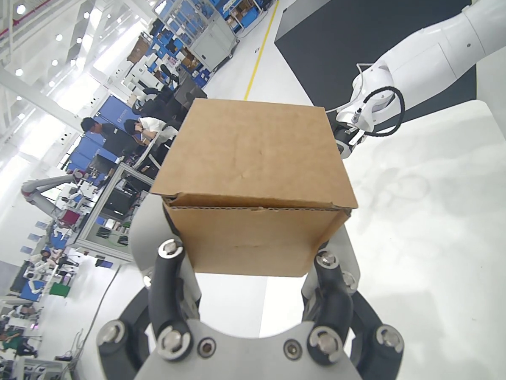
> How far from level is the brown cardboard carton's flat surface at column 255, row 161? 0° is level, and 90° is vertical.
45°
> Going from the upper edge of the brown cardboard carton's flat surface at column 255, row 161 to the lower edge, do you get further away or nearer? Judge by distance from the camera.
Nearer
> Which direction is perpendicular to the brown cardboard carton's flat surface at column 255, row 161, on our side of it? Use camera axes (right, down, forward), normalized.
[0.06, -0.65, -0.76]
